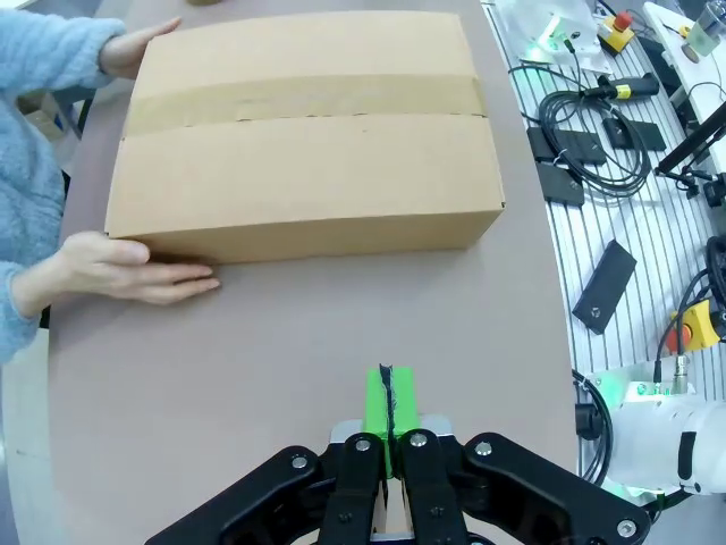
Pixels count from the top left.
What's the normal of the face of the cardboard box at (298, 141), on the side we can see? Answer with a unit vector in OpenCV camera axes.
(0.03, -0.26, -0.97)

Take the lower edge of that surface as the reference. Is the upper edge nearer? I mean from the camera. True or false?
false

